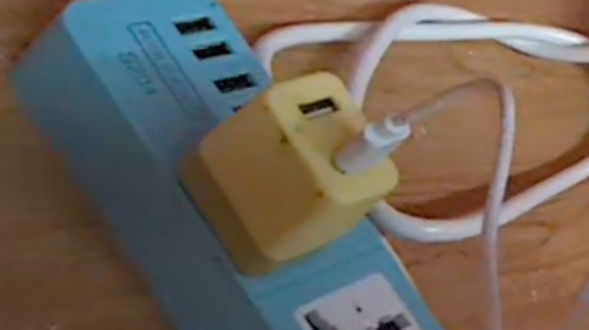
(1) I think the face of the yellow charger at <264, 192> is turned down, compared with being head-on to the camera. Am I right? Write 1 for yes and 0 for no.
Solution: 1
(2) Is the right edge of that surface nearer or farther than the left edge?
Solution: Nearer.
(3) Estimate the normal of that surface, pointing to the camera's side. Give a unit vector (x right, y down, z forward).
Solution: (-0.68, 0.26, -0.68)
